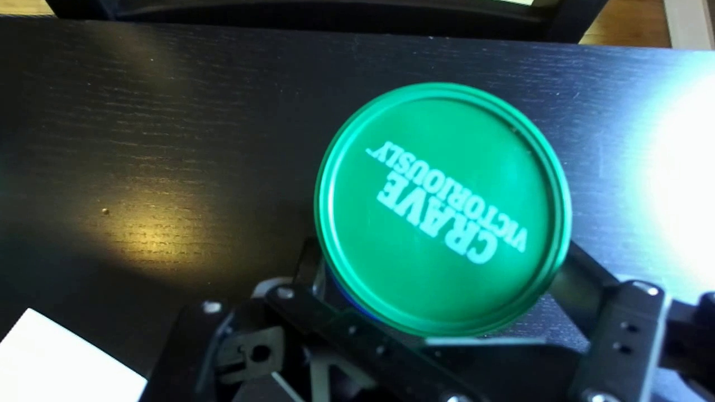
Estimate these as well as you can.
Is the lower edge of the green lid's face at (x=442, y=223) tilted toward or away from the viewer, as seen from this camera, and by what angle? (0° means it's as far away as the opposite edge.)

9 degrees toward the viewer

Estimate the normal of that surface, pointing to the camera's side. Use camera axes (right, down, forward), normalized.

(0.00, -0.20, -0.98)

